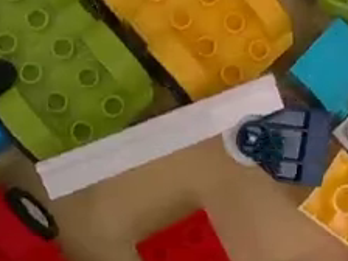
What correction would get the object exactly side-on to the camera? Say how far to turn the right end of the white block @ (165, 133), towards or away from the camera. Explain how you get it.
Ends: right (278, 87); left (42, 184)
Axis, left to right (right, down, forward): [0.92, -0.38, -0.04]
Result: turn it away from the camera by 3°

